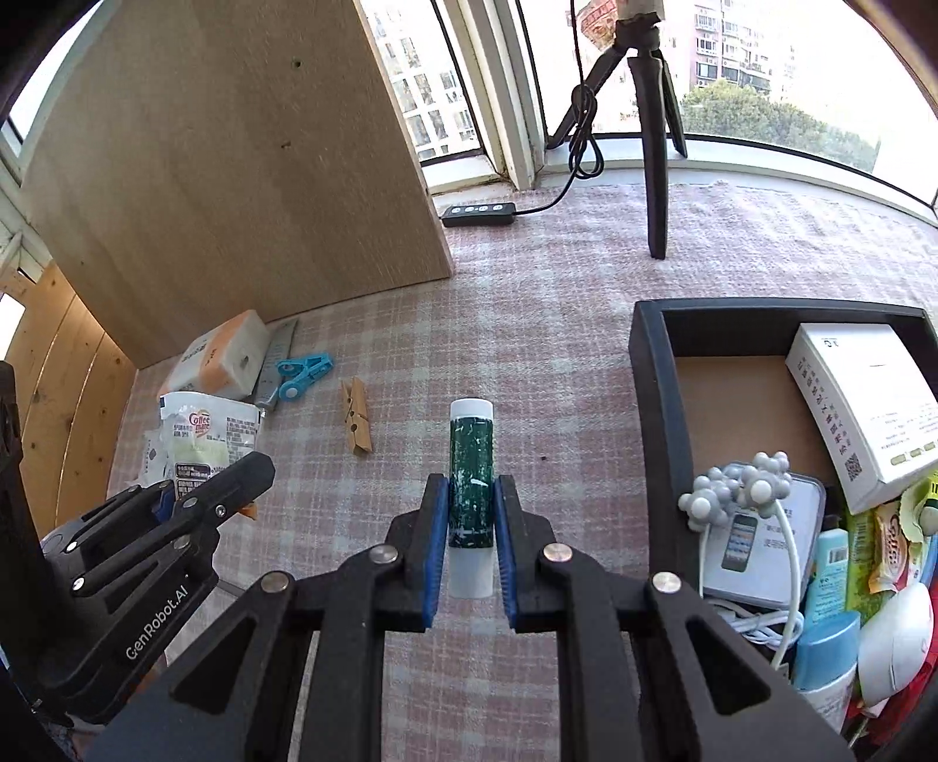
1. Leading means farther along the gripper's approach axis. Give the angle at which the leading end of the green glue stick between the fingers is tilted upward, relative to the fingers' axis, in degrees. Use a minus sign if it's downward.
54
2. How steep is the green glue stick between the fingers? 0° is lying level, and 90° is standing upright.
5 degrees
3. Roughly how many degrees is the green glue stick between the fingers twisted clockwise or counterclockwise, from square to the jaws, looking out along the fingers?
0 degrees
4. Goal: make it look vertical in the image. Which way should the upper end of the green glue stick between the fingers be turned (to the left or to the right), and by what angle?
0 degrees
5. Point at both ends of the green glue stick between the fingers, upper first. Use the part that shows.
(470, 398) and (471, 599)
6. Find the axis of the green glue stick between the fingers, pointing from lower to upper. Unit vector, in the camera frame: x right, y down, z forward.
(0.00, -0.92, 0.39)
